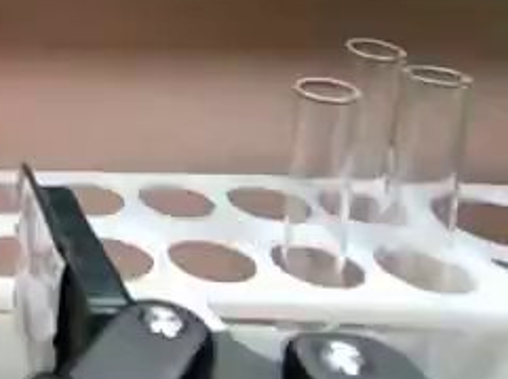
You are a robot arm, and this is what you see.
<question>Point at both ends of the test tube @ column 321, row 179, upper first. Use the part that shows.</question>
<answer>column 329, row 79 and column 313, row 283</answer>
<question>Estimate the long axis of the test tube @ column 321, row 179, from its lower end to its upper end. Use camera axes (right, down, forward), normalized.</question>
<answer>(0.05, -0.67, -0.74)</answer>
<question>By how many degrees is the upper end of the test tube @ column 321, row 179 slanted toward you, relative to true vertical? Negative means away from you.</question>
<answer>21</answer>
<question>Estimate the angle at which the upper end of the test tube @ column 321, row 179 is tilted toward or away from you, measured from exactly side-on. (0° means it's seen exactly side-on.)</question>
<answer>47° toward</answer>
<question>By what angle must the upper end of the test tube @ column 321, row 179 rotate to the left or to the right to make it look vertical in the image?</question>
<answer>turn it 4° left</answer>
